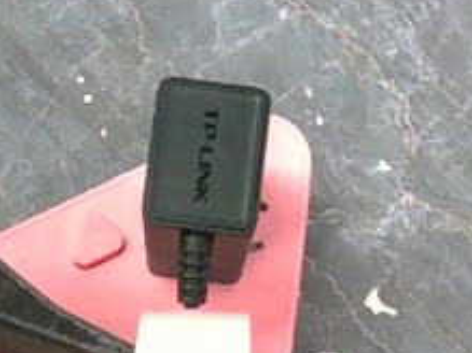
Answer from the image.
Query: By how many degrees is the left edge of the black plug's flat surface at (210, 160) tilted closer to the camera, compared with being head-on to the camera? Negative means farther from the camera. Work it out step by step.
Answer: Normal (right, down, forward): (0.10, -0.34, -0.94)
Result: 5
